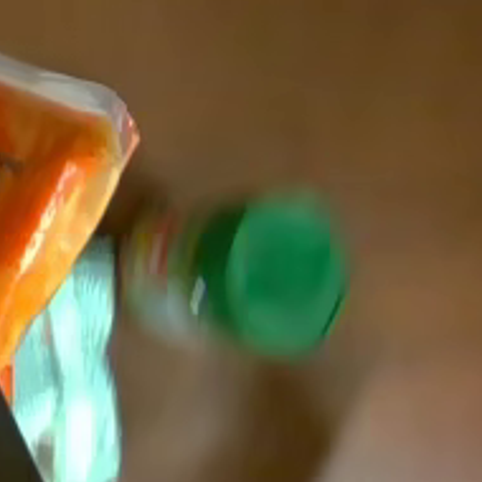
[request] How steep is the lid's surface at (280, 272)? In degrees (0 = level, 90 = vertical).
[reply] 1 deg.
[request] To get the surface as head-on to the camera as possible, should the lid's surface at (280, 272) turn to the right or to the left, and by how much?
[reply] Turn it to the left by 44 deg.
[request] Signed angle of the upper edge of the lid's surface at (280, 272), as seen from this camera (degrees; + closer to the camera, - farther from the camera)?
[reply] -1
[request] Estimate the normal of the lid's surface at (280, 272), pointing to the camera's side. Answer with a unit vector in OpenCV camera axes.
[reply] x=0.66, y=-0.04, z=-0.75
